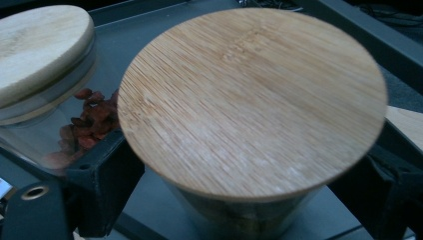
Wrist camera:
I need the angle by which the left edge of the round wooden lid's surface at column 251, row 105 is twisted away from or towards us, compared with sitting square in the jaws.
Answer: Away by 7 degrees
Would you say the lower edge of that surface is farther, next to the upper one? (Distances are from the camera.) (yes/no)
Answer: No
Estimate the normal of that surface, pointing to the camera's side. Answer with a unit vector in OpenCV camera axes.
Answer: (-0.11, -0.60, -0.79)
